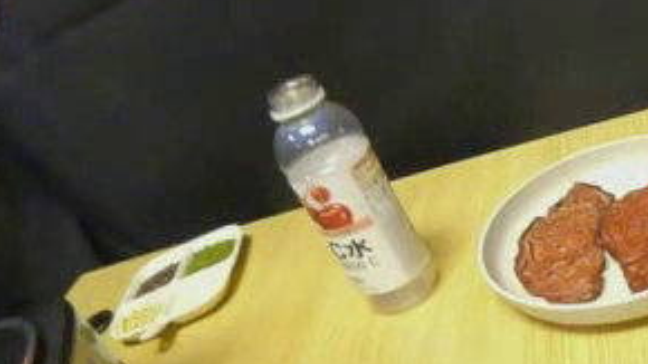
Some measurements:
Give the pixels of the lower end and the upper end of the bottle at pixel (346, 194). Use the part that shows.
(413, 306) and (286, 80)
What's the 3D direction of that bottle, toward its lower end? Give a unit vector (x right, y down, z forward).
[0.44, 0.86, 0.26]
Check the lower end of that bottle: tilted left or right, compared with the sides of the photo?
right
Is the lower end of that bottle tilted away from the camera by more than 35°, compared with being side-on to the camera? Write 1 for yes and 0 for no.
0
